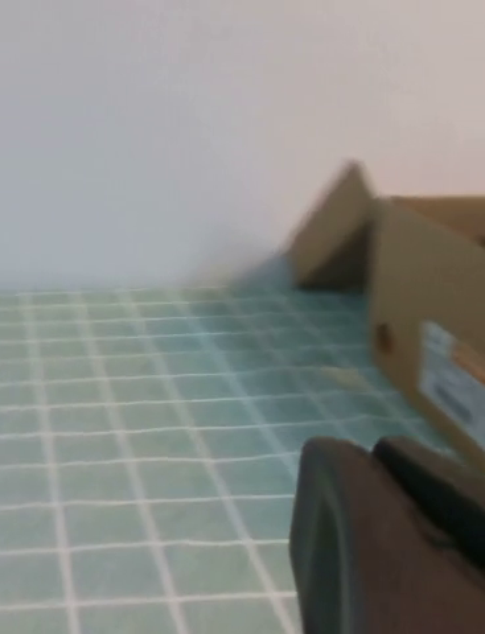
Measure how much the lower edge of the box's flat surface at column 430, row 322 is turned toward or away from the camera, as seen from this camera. 6° away
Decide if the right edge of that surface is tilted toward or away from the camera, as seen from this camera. Toward
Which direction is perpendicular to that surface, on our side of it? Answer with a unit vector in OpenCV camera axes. (-0.97, 0.04, -0.25)
